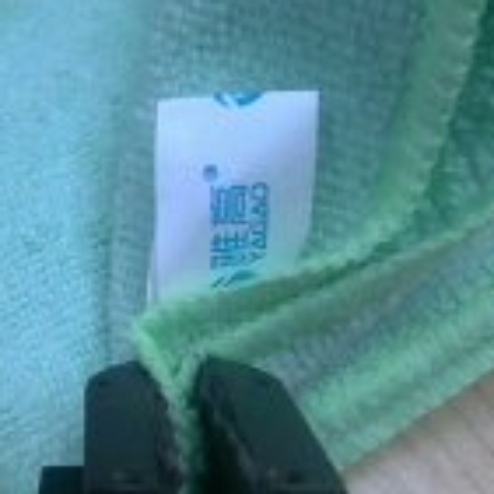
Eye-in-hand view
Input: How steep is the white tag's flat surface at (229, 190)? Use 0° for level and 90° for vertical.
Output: 35°.
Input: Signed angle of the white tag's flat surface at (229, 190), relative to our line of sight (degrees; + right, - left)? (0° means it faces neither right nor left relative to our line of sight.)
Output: 8
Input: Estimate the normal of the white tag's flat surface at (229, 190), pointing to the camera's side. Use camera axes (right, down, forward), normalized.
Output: [0.16, 0.03, -0.99]
